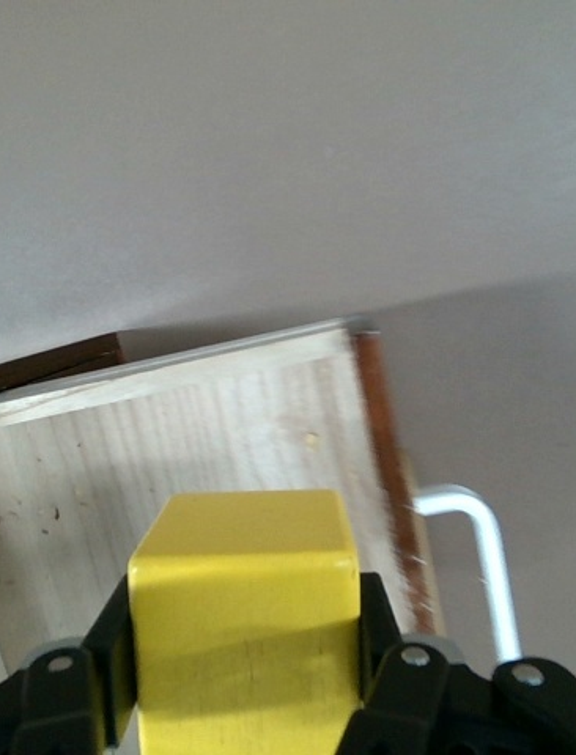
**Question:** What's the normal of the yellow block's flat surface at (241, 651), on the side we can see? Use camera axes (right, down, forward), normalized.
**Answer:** (0.06, 0.07, -1.00)

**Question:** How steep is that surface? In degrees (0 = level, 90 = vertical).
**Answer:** 15 degrees

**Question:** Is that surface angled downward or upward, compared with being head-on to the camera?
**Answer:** downward

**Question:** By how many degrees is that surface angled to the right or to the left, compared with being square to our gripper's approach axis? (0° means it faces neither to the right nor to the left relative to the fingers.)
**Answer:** to the right by 3 degrees

